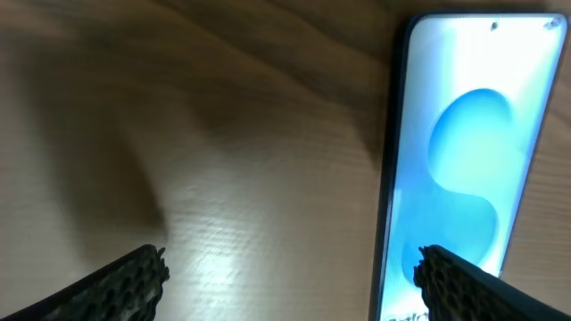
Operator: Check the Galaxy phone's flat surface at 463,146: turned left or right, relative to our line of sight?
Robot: Right
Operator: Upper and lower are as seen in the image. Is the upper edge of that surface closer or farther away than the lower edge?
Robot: Closer
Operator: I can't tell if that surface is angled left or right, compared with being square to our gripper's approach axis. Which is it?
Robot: Right
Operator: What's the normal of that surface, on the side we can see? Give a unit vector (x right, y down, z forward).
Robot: (0.24, 0.33, -0.91)
